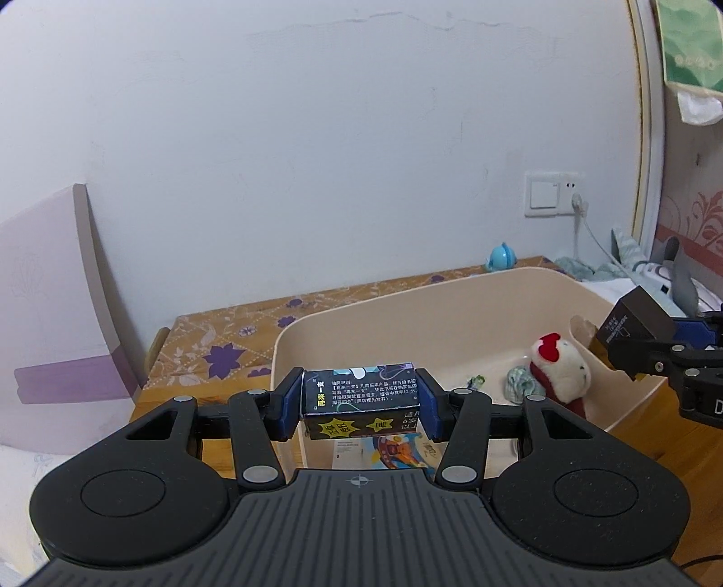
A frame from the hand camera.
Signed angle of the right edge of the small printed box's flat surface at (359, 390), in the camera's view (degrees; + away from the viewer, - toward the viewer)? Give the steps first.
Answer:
Normal (right, down, forward): x=-0.07, y=-0.69, z=-0.72
Result: -5
